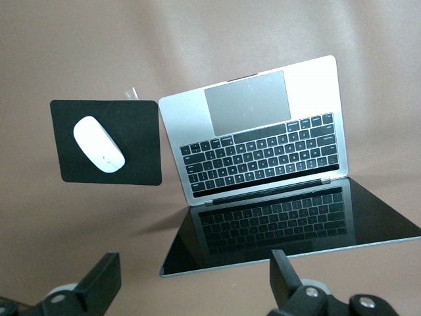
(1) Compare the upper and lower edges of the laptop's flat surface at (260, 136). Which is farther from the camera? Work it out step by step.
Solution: Normal (right, down, forward): (-0.09, 0.26, -0.96)
Result: The lower edge.
